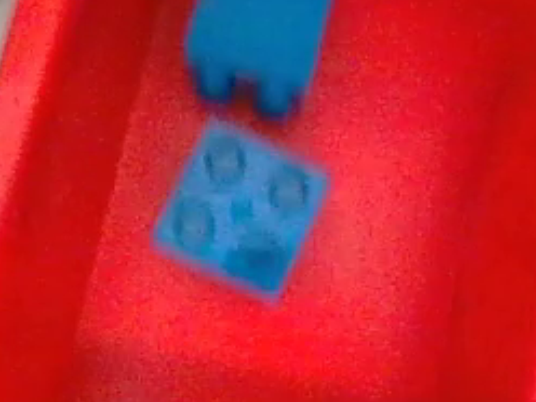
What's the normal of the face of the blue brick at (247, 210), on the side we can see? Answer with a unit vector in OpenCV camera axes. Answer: [-0.06, -0.01, -1.00]
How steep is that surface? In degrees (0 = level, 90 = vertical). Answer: 7 degrees
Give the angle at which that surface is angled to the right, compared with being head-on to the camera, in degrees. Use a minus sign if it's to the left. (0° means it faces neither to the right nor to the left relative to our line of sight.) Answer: -5
